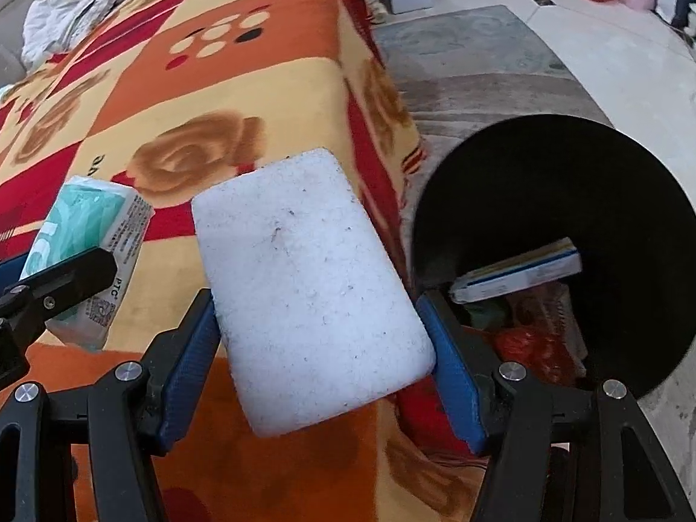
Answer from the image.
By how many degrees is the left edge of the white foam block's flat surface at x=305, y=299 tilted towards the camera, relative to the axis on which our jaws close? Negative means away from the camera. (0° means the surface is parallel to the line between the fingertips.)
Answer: -8
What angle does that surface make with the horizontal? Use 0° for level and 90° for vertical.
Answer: 11°
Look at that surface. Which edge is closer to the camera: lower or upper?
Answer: the lower edge
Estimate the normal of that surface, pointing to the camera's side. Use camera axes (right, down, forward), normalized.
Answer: x=-0.06, y=-0.39, z=-0.92
